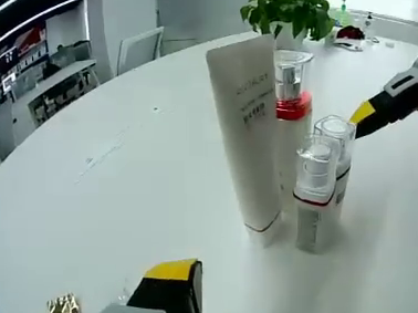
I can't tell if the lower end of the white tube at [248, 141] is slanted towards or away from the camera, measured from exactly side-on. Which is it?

Away.

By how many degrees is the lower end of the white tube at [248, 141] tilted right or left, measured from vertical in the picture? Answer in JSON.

{"direction": "right", "degrees": 7}

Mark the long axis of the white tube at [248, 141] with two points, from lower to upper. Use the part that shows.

[265, 244] and [241, 38]

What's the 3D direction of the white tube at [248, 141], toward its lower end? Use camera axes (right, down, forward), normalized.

x=0.21, y=0.81, z=0.55

